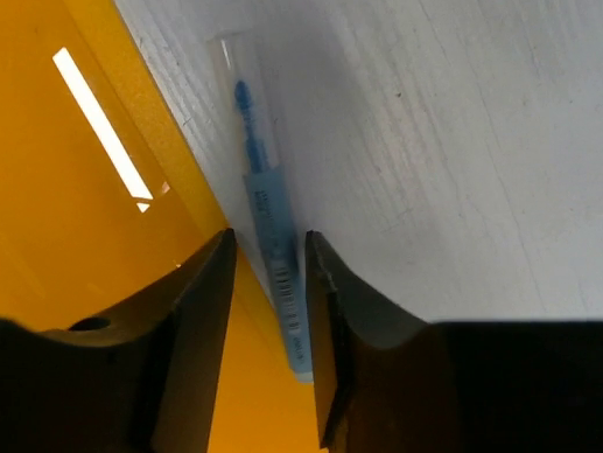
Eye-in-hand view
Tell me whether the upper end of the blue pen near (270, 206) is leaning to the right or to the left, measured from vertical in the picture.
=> left
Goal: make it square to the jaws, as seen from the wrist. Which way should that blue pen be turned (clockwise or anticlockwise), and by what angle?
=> turn it 12° clockwise
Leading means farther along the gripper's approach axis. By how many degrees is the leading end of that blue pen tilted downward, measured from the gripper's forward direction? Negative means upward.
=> -58
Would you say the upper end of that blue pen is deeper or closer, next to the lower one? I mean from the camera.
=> closer
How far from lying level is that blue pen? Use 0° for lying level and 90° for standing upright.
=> 3°
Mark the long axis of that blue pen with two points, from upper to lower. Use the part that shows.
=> (235, 34) and (305, 382)
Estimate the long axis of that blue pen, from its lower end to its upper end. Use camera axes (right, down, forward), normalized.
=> (-0.16, -0.91, -0.39)
